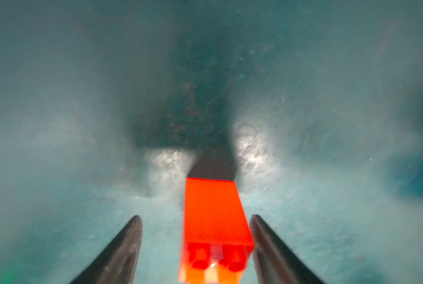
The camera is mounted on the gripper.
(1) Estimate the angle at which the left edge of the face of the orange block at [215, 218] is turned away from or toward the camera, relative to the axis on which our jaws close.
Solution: 7° toward
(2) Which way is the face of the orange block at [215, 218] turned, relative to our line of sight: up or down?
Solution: up
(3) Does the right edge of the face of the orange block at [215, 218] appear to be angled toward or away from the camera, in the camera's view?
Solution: away
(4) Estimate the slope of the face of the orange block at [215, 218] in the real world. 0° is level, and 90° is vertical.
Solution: 89°
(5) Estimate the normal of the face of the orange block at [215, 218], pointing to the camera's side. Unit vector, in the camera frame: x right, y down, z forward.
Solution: x=0.16, y=-0.87, z=-0.47
